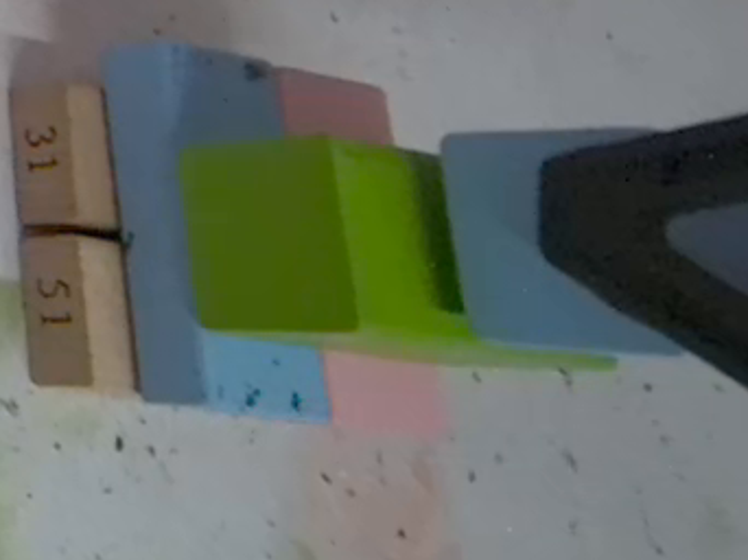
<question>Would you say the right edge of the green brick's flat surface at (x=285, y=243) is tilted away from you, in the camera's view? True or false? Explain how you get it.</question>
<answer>Normal (right, down, forward): (-0.60, 0.00, -0.80)
Result: false</answer>
